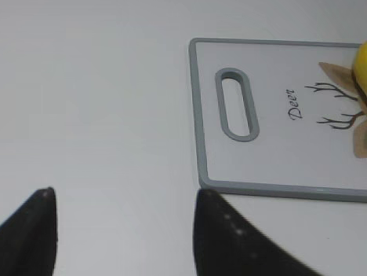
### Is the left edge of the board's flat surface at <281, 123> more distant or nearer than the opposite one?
nearer

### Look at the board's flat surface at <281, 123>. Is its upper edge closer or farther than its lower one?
farther

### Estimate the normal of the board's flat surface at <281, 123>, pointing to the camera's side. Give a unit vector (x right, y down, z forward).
x=0.12, y=-0.60, z=-0.79

